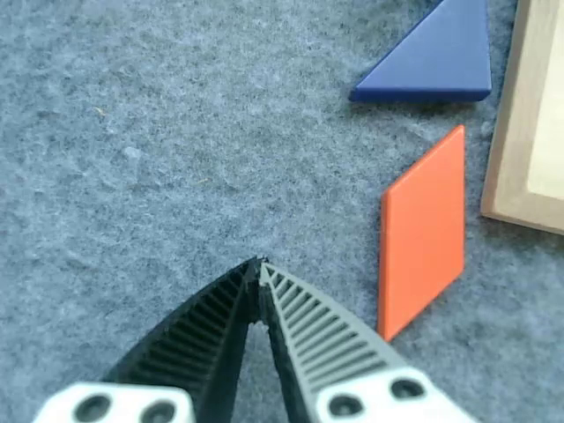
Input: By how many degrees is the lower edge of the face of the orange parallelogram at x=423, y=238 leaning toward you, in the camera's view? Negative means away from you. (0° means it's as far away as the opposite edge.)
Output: 1
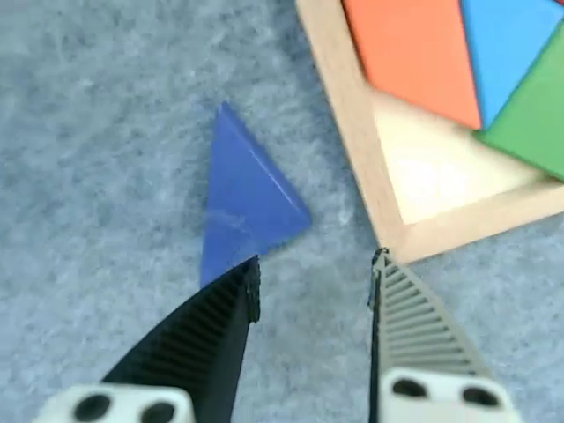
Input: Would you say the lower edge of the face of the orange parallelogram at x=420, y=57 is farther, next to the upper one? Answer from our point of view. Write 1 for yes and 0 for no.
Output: 1
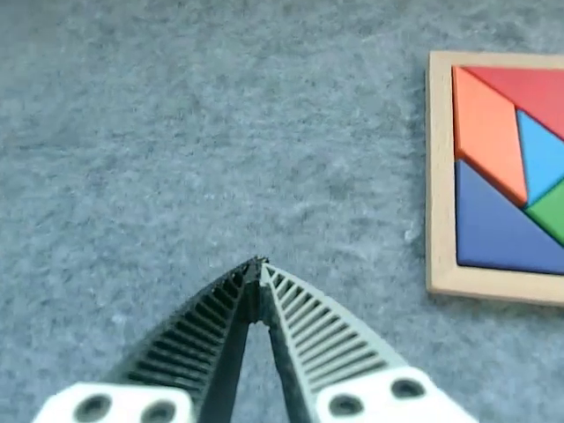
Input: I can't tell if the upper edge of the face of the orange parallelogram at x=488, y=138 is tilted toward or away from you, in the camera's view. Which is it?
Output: Away from me
